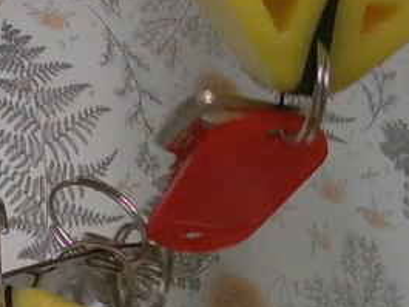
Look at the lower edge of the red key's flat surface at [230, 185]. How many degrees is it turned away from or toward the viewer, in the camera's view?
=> away from the viewer by 55 deg
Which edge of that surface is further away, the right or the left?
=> the right edge
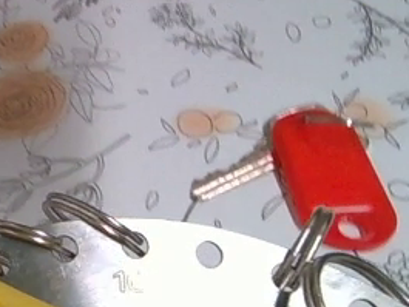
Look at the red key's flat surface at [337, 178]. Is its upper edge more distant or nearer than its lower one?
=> more distant
